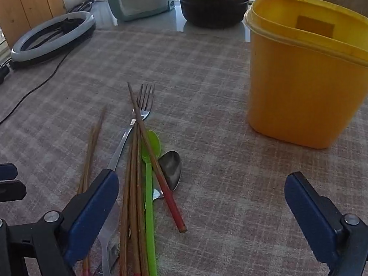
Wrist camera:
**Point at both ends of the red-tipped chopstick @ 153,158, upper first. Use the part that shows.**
127,82 and 183,232

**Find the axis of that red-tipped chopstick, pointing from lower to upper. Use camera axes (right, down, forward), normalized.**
(-0.37, -0.73, 0.57)

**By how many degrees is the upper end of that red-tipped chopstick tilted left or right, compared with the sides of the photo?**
Left by 20°.

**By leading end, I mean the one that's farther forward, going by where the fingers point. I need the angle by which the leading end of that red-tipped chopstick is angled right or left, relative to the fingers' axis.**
Left by 28°.

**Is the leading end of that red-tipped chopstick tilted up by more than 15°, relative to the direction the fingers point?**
Yes.

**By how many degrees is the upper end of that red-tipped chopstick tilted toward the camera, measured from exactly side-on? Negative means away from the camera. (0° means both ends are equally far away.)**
-38

